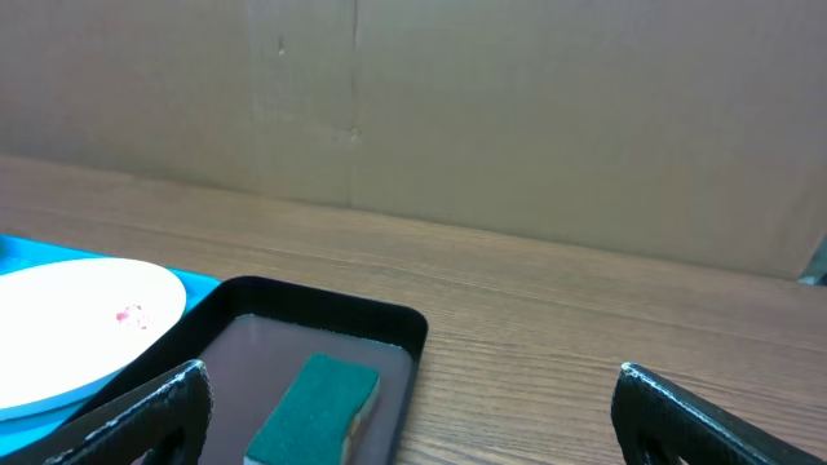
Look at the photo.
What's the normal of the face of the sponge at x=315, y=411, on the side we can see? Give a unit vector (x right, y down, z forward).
(0.11, -0.89, -0.44)
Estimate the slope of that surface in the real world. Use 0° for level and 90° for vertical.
1 degree
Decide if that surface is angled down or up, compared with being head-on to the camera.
up
